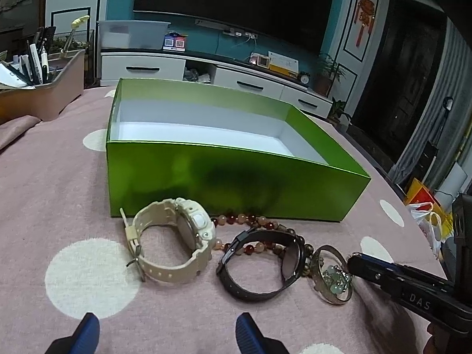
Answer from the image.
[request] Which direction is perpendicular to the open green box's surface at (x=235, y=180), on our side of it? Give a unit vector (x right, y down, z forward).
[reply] [0.30, 0.60, -0.74]
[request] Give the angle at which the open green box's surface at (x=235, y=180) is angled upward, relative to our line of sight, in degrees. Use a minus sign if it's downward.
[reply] -40
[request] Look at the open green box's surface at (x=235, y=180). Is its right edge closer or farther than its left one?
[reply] farther
